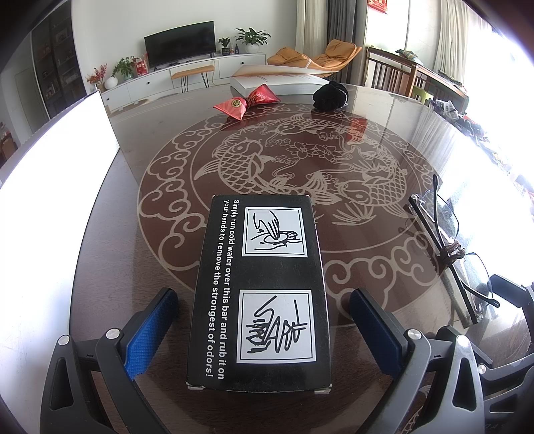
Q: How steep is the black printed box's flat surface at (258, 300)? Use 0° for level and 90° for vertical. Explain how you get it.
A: Normal (right, down, forward): [0.01, -0.64, -0.77]
Up: [0.01, -0.64, -0.77]
Result: 0 degrees
